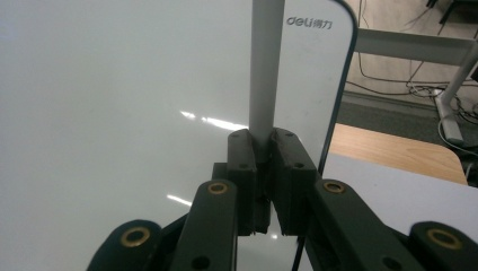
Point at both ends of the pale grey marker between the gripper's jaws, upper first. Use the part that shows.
x=268, y=0 and x=259, y=161

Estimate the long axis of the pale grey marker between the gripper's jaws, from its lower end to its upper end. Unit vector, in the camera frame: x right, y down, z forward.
x=0.01, y=-0.87, z=-0.49

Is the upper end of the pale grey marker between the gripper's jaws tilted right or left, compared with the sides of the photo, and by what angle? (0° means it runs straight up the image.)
3 degrees right

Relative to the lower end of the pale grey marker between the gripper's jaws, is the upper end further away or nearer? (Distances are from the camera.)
Nearer

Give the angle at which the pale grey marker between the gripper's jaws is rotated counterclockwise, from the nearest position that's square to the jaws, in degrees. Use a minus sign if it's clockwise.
0

